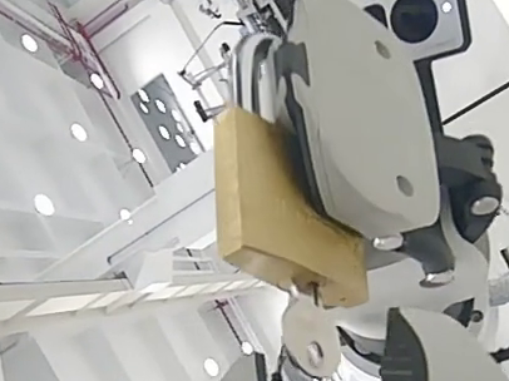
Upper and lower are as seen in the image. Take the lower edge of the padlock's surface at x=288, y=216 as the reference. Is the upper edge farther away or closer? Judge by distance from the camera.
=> Farther away
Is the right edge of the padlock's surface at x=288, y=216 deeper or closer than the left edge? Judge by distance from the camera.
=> Deeper
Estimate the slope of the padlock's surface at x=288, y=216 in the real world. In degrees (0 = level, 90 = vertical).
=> 31 deg
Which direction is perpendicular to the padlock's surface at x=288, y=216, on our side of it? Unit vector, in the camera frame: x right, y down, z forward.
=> (0.68, -0.37, -0.63)
